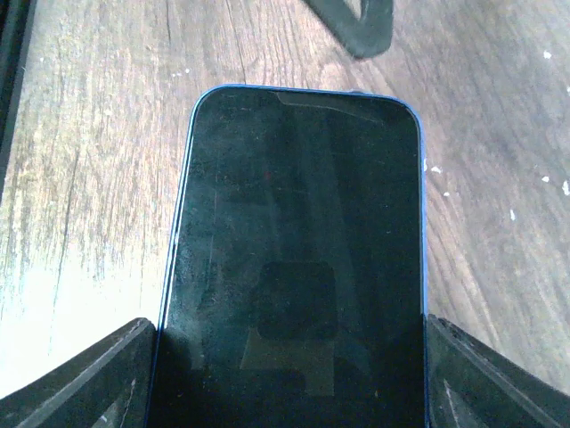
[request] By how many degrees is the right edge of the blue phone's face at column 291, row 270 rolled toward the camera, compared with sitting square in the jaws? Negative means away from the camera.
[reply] -3
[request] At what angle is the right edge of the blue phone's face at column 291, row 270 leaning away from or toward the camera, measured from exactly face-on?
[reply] 4 deg away
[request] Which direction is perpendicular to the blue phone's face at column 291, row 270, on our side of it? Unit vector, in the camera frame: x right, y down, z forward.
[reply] x=0.04, y=-0.25, z=-0.97
